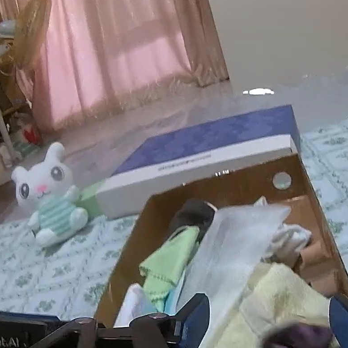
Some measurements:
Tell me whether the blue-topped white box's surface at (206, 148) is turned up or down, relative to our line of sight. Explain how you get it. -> Normal (right, down, forward): (-0.36, -0.87, -0.34)
Result: up
